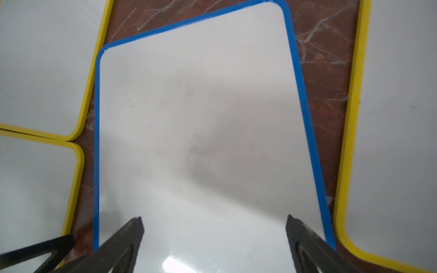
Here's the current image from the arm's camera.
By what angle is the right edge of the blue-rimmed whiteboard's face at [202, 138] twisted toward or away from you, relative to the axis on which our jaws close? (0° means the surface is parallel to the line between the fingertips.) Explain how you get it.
Normal (right, down, forward): [-0.17, -0.14, -0.98]
Line between the fingertips: [1.00, 0.01, 0.03]
Result: toward by 11 deg
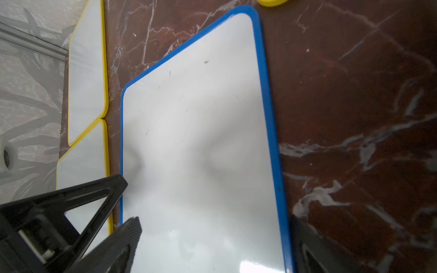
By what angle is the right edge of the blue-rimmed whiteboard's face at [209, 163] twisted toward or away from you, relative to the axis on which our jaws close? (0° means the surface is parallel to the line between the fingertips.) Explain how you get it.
Normal (right, down, forward): [-0.54, -0.08, -0.84]
Line between the fingertips: [1.00, 0.01, 0.03]
Result: toward by 34 deg
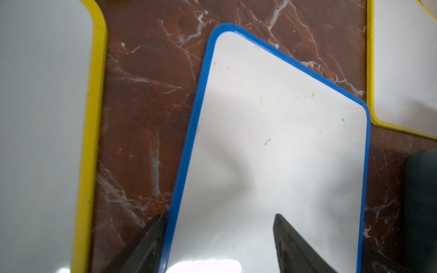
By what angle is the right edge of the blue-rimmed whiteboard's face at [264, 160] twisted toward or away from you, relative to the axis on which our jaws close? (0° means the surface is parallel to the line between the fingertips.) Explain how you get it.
Normal (right, down, forward): [0.38, -0.04, -0.92]
Line between the fingertips: [1.00, 0.00, 0.01]
Result: away by 22 deg
